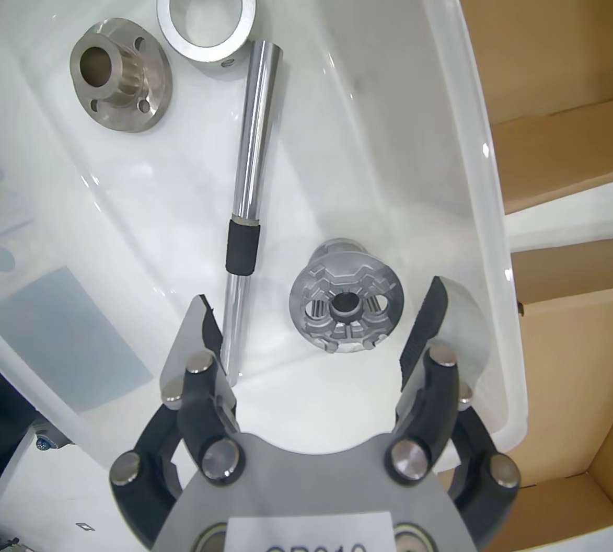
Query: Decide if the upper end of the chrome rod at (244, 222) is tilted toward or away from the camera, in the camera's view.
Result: Toward
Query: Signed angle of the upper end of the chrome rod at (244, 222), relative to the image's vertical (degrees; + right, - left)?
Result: 6
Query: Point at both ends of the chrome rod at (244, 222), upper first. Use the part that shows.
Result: (267, 41) and (229, 382)
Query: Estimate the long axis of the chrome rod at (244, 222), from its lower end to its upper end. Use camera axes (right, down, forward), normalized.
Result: [0.19, -0.89, -0.42]
